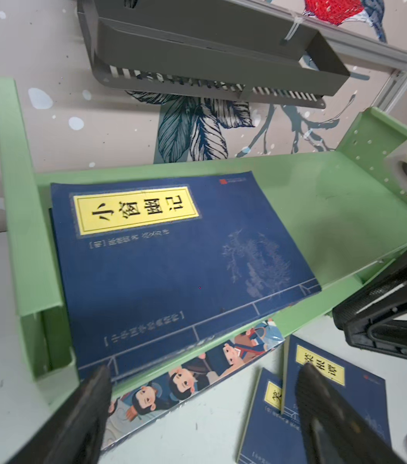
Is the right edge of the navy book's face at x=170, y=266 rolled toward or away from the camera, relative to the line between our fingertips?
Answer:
Away from the camera
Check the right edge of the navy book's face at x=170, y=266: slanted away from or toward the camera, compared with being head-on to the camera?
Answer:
Away from the camera
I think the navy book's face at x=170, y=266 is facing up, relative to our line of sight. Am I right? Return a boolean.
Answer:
True
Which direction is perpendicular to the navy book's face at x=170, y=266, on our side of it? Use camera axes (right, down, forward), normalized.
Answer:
x=0.32, y=-0.57, z=-0.76
